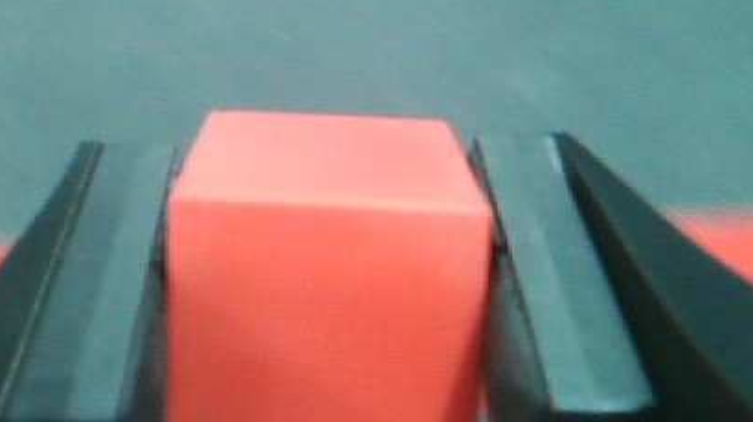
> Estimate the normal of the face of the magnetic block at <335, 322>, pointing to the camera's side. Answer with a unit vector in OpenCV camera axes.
x=0.03, y=0.42, z=-0.91
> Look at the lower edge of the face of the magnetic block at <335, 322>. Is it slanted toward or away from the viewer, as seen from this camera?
Away from the viewer.
